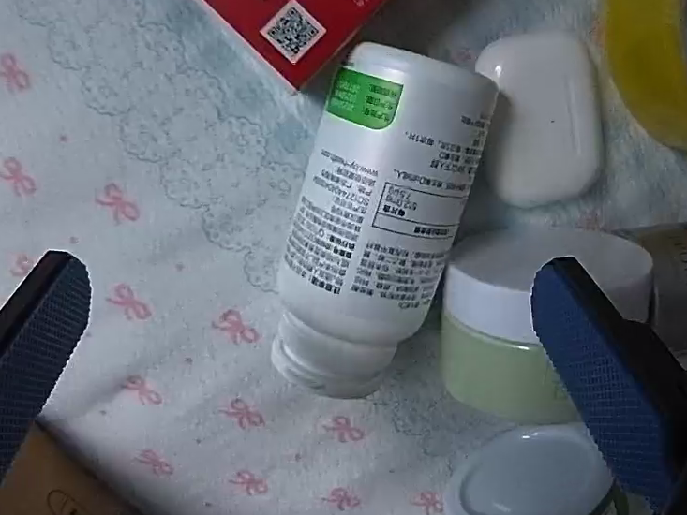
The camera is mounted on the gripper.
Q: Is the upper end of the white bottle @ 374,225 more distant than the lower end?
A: no
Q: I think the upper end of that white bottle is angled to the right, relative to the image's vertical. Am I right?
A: yes
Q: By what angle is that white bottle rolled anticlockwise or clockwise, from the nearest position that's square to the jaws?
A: 15° clockwise
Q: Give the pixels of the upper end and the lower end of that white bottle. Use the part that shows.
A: 427,56 and 316,392
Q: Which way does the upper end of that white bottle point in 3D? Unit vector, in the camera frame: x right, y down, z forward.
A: (0.28, -0.89, -0.36)
